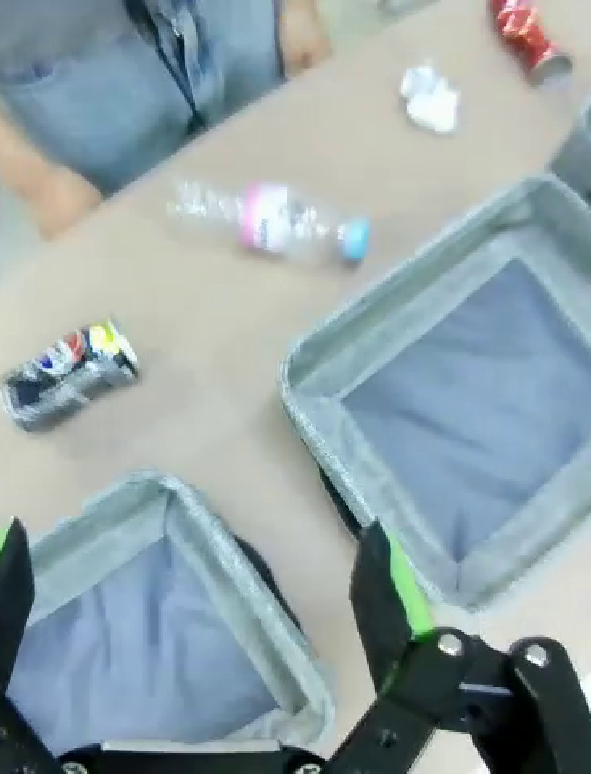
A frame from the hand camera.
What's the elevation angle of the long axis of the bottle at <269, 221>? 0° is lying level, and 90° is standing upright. 0 degrees
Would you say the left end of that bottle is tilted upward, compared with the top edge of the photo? yep
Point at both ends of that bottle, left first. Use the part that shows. <171, 199> and <367, 247>
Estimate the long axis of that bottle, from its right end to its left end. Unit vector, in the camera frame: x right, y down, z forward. x=-0.96, y=-0.29, z=0.04
